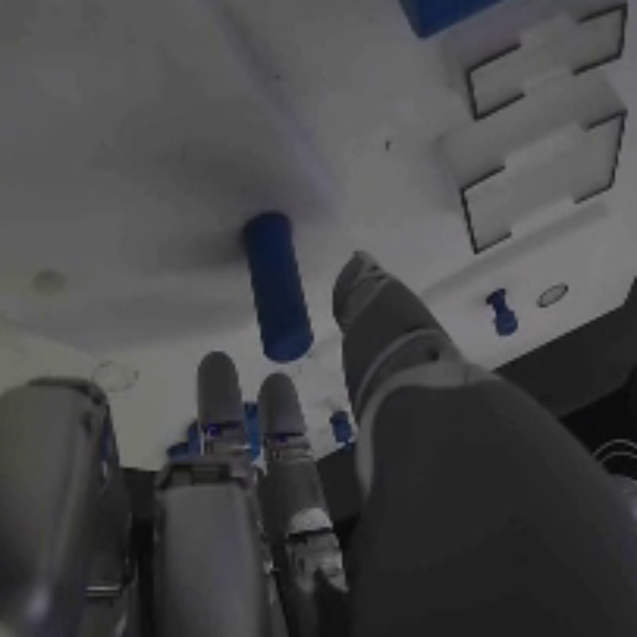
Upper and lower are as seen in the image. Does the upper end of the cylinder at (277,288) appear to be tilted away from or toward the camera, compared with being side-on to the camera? Away from the camera.
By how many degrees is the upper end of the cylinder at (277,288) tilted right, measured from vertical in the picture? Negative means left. -9
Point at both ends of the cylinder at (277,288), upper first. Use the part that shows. (265,213) and (289,361)
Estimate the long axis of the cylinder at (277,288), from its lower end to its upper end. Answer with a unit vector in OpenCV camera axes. x=-0.21, y=-0.89, z=0.40
